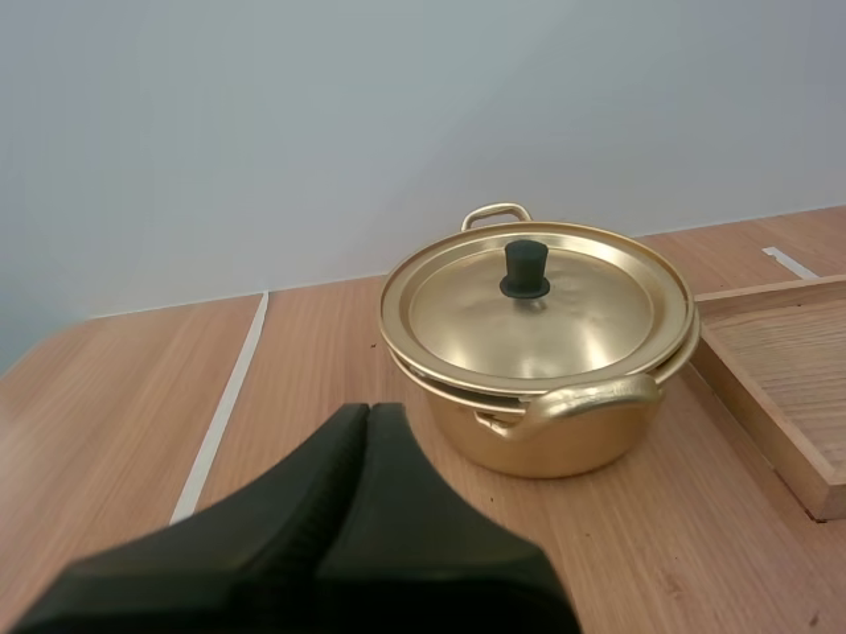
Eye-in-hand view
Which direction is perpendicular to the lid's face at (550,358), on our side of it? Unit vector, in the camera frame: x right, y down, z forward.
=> (-0.12, -0.83, -0.55)
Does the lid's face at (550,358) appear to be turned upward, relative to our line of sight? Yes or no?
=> yes
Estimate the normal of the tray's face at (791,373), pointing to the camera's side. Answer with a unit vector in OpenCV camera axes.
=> (-0.15, -0.83, -0.54)
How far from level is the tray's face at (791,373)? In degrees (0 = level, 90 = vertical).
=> 0°
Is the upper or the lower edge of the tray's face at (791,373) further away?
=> upper
